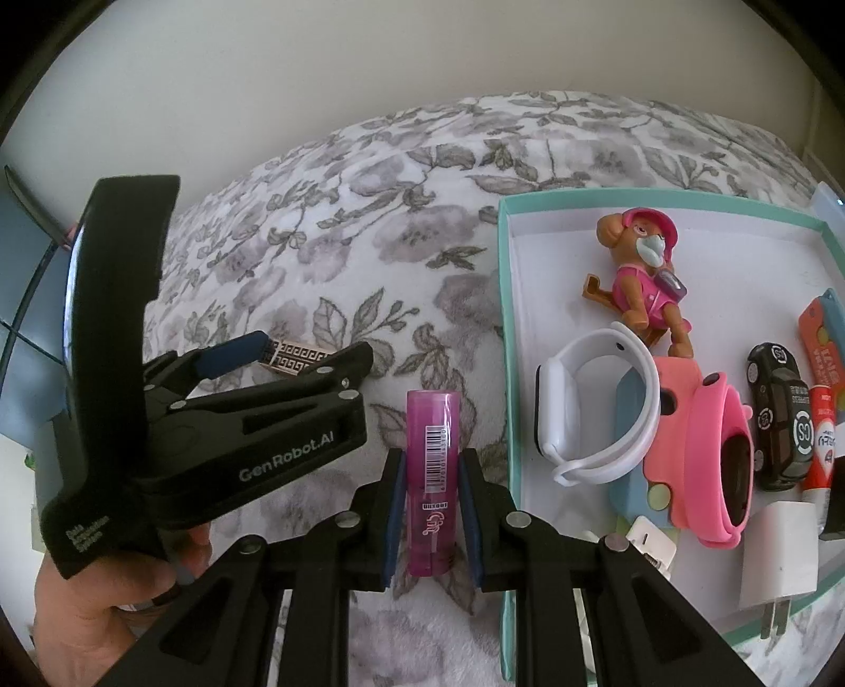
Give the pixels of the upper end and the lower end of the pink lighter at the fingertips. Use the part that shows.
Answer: x=436, y=391 and x=430, y=576
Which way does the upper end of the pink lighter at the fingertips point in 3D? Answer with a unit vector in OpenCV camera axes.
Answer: (0.03, -0.97, 0.24)
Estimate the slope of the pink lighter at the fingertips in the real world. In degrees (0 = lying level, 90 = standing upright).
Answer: 14 deg.
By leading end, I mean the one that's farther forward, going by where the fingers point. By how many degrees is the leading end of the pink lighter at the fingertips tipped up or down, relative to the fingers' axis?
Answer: Up by 67 deg.
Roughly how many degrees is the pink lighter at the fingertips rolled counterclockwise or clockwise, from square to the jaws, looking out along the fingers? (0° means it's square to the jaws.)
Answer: Clockwise by 2 deg.
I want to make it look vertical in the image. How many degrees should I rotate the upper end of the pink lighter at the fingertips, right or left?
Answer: Turn it left by 2 deg.
